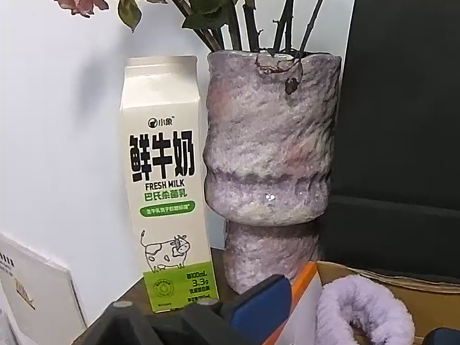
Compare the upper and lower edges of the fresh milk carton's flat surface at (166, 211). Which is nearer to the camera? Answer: the upper edge
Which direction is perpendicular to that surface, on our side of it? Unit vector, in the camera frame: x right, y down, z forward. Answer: [0.15, 0.28, -0.95]
